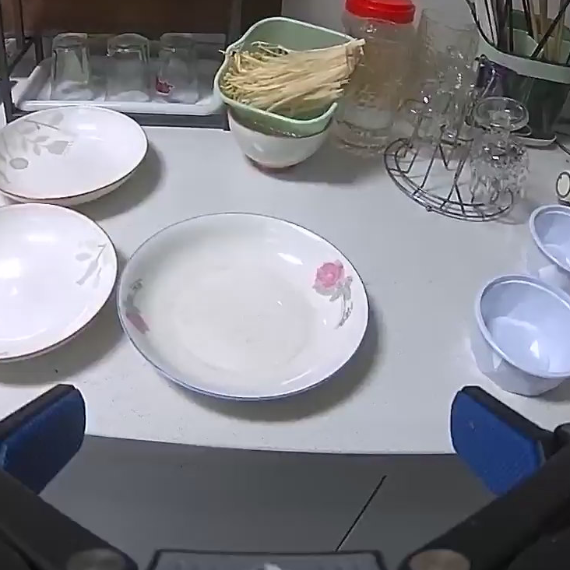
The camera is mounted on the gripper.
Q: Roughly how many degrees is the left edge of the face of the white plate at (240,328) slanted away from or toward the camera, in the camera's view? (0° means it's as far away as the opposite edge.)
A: 7° toward
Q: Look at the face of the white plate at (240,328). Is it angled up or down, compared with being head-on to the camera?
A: up
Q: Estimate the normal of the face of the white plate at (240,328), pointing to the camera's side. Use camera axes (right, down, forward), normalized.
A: x=0.15, y=-0.67, z=-0.73
